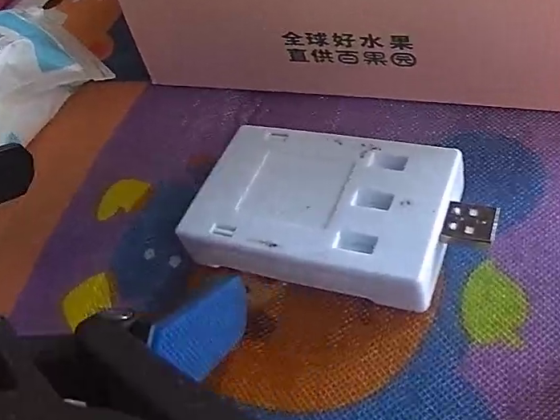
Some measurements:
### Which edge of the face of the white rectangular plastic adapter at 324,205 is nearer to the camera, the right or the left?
Right.

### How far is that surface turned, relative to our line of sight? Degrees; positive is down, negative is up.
-39

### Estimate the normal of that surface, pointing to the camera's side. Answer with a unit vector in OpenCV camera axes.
(-0.27, -0.62, -0.74)

